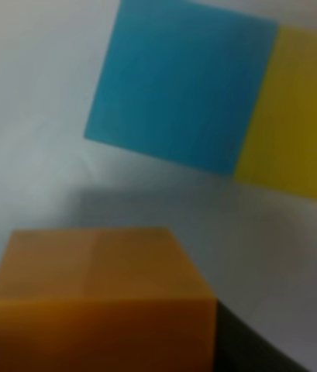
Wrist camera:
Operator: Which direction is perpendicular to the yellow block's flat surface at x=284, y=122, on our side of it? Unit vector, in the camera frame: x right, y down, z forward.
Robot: (0.09, 0.08, -0.99)
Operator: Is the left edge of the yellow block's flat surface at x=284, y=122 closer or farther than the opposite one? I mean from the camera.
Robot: closer
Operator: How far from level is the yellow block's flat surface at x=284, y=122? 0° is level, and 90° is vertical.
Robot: 3°
